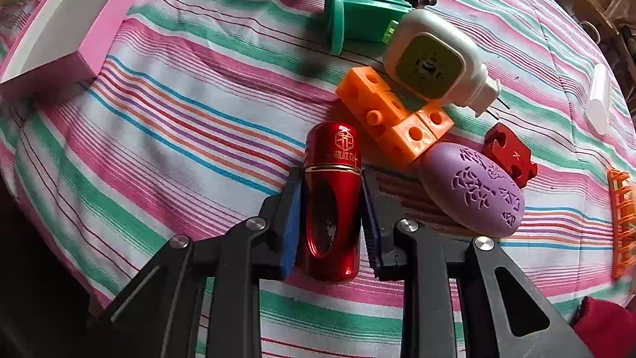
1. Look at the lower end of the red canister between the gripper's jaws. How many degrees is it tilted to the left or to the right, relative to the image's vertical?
left by 3 degrees
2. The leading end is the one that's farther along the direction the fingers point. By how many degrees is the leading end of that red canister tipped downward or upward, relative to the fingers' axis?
up by 53 degrees
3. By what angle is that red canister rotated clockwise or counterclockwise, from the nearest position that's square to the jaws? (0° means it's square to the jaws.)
CW by 3 degrees
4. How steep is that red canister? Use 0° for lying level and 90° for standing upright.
9 degrees
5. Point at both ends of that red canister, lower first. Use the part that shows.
(327, 282) and (335, 121)
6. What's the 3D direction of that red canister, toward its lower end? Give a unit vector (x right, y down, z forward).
x=-0.06, y=0.99, z=-0.10
